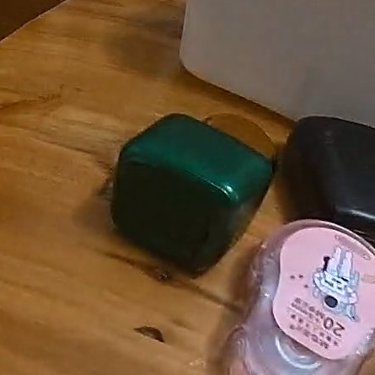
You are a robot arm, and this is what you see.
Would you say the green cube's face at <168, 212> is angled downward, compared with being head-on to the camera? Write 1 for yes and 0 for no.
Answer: 1
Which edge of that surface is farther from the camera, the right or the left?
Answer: the left edge
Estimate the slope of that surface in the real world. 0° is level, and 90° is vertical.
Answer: 71°
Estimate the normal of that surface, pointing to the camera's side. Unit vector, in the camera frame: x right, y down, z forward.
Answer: [-0.44, 0.24, -0.87]
